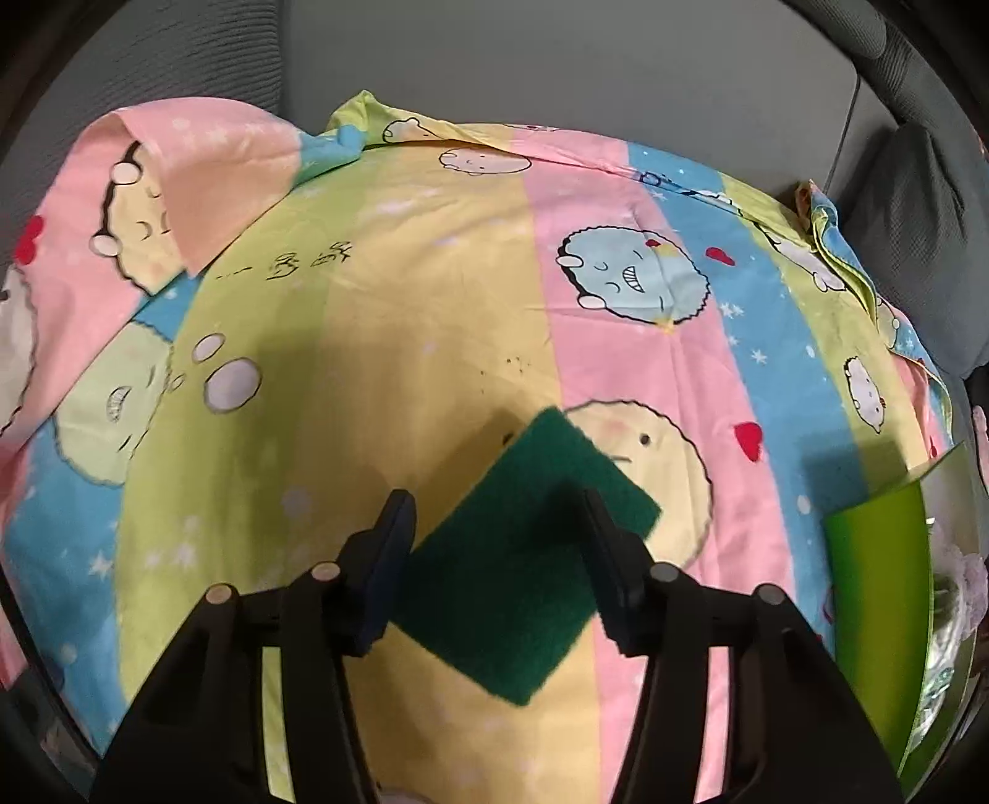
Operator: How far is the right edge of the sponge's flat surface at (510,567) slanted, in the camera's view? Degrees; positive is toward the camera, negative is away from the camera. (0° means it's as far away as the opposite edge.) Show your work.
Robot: Normal (right, down, forward): (0.09, -0.48, -0.87)
Result: -8
